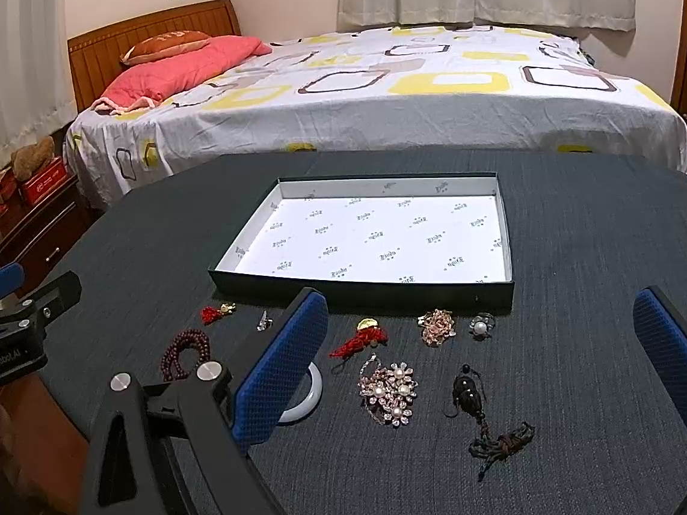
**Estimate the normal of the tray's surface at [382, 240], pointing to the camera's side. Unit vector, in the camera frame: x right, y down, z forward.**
x=-0.21, y=-0.75, z=-0.62

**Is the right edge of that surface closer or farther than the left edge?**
Closer

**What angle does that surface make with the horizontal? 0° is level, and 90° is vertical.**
1 degree

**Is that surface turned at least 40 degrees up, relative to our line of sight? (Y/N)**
Y

